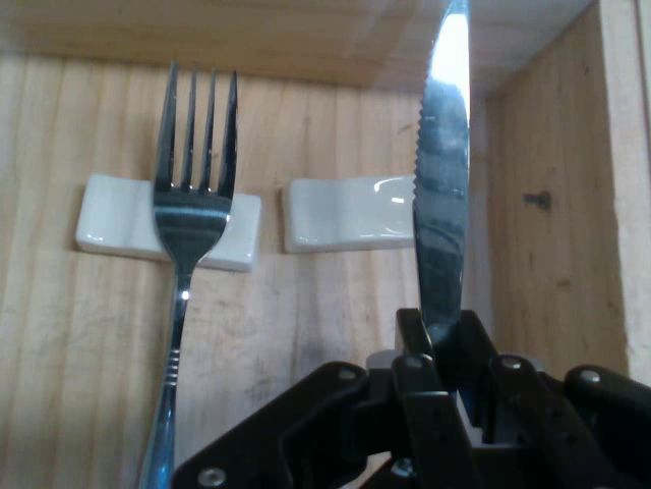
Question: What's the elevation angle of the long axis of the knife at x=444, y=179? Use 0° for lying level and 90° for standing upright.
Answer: 23 degrees.

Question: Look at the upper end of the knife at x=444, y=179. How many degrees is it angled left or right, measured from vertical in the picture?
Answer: Right by 2 degrees.

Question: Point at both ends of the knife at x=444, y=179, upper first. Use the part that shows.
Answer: x=452, y=0 and x=437, y=346

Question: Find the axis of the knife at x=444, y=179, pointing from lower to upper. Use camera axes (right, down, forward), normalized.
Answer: (0.01, -0.98, -0.18)

